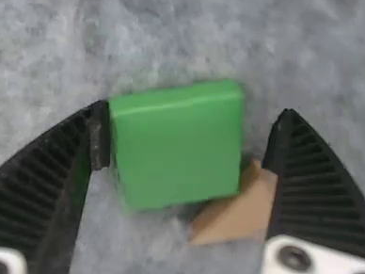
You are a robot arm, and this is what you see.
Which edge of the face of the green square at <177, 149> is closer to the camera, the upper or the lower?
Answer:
upper
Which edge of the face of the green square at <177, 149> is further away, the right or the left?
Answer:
right
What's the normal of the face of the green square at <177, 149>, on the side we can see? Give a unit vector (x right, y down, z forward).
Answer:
x=0.16, y=0.59, z=-0.79
